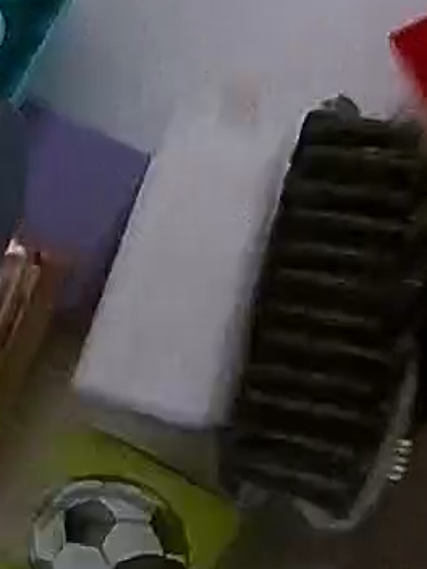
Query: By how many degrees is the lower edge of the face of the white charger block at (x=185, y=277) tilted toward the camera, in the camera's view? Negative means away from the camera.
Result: 18
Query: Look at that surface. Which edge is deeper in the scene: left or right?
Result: left
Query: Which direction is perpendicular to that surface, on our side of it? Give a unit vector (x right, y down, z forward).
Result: x=-0.19, y=-0.29, z=-0.94
